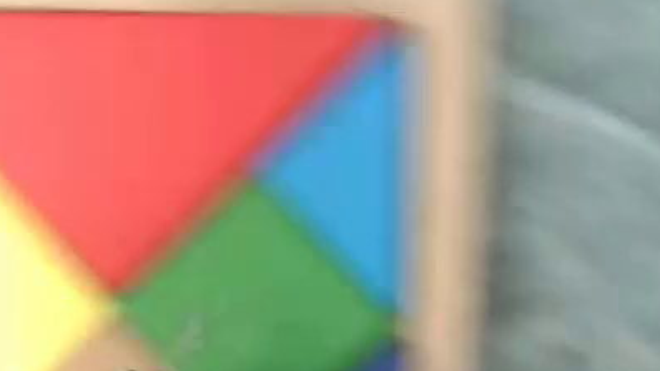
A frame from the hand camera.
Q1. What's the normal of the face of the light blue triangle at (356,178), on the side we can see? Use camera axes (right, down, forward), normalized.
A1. [0.12, -0.08, -0.99]

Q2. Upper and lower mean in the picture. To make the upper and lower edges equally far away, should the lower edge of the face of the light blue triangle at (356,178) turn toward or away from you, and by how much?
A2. Turn it away from me by 5 degrees.

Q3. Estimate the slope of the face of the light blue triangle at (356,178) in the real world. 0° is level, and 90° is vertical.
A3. 2 degrees.

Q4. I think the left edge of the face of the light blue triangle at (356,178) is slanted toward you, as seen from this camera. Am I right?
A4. Yep.

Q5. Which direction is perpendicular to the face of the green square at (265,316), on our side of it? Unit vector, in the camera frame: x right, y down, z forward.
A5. [0.09, -0.08, -0.99]

